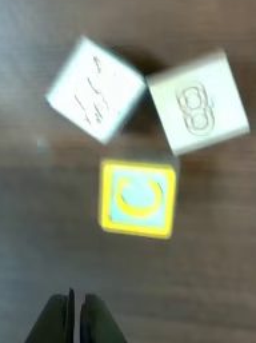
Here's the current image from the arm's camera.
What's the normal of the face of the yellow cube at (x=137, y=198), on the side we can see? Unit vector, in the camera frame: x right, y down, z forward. [-0.19, 0.27, -0.94]
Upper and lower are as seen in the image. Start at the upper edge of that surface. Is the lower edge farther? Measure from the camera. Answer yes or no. yes
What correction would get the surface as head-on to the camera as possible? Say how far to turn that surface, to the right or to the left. turn it right by 10 degrees
